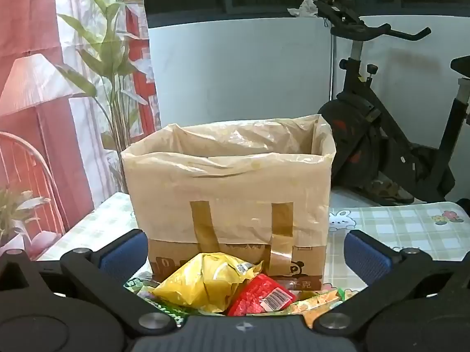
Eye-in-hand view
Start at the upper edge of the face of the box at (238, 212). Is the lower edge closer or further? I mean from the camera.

Further.

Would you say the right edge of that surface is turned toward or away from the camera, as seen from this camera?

Toward.

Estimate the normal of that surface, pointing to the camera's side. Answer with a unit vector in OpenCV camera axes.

x=-0.23, y=0.42, z=-0.88

